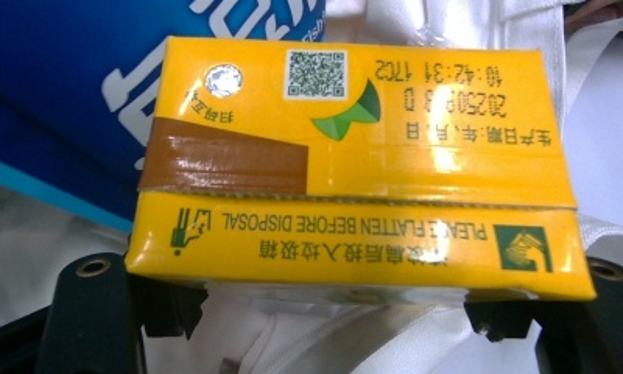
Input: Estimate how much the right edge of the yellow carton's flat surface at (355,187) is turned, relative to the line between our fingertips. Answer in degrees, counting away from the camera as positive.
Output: -2
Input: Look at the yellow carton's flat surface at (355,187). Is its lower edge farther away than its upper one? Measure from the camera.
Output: no
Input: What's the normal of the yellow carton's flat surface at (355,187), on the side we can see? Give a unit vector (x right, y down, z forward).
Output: (0.02, -0.27, -0.96)
